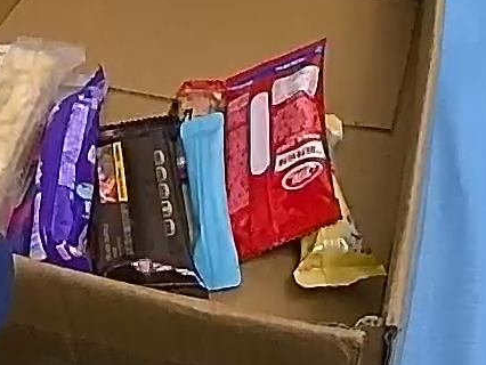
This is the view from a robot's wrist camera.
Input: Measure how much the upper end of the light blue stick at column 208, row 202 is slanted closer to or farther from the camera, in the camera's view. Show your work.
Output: Ends: upper column 199, row 112; lower column 217, row 291
Axis, lower to upper (right, down, forward): [-0.10, -0.76, 0.65]
Result: 40 degrees farther
